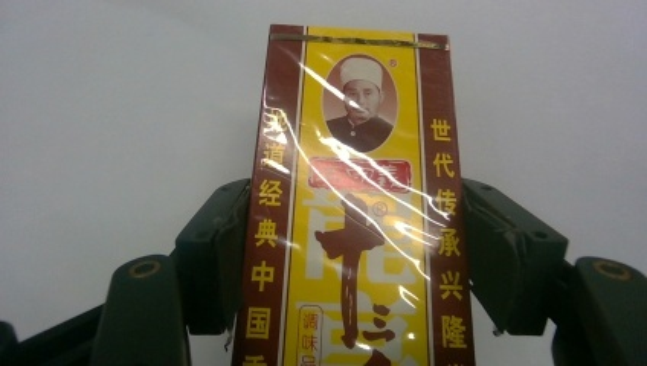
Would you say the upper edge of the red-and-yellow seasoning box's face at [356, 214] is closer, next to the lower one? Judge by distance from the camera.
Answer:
no
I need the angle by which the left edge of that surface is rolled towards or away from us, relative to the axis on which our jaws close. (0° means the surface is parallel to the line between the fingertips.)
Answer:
0°
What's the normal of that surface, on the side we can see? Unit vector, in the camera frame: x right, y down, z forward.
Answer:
[0.02, -0.28, -0.96]
